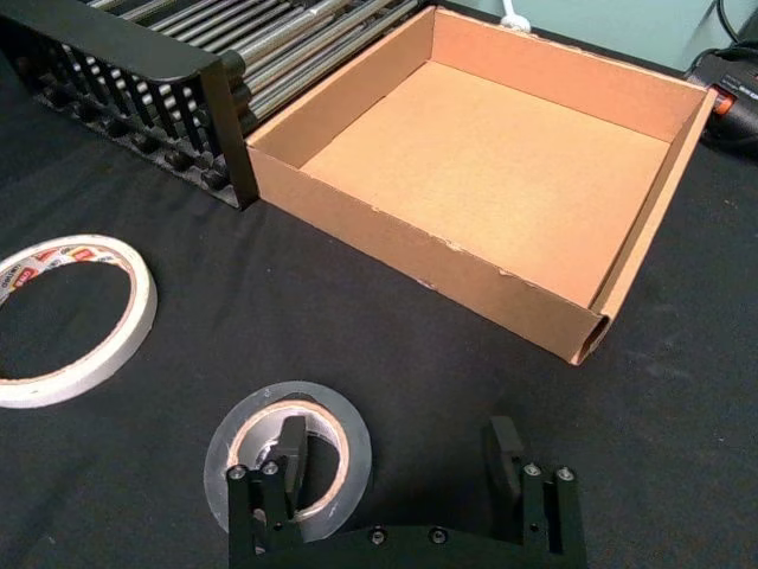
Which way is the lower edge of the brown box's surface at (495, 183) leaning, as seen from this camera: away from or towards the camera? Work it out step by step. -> Normal (right, down, forward): x=-0.01, y=-0.60, z=-0.80
Result: towards the camera
